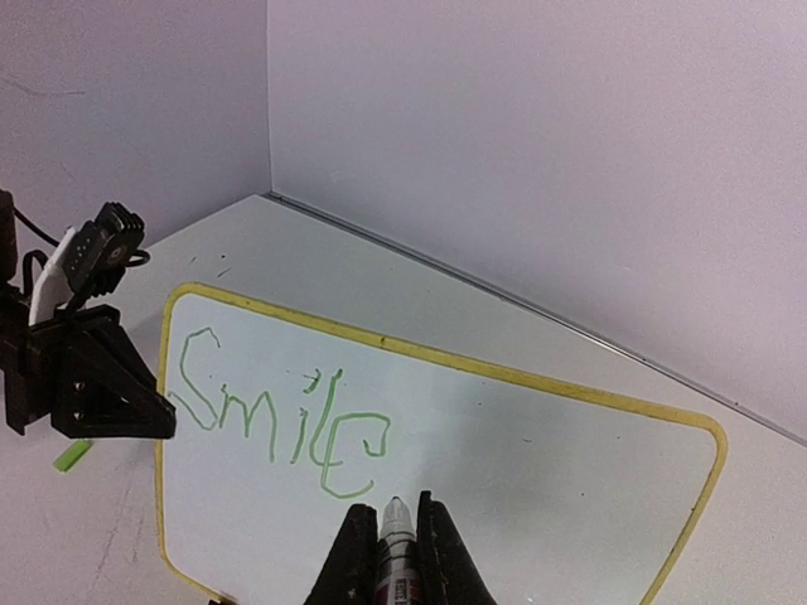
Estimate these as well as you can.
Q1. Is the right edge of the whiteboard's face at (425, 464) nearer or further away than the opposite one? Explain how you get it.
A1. Normal (right, down, forward): [-0.20, 0.06, -0.98]
Result: nearer

